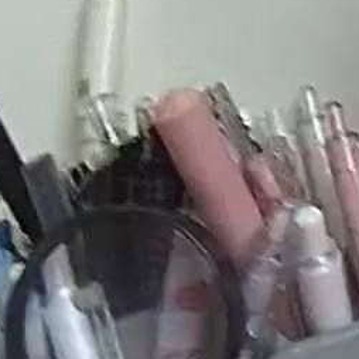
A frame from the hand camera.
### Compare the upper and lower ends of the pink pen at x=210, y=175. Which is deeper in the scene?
lower

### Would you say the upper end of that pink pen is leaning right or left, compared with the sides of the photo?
left

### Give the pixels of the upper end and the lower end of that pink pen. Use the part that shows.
x=169, y=92 and x=253, y=258

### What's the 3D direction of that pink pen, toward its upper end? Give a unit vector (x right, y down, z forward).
[-0.47, -0.82, -0.34]

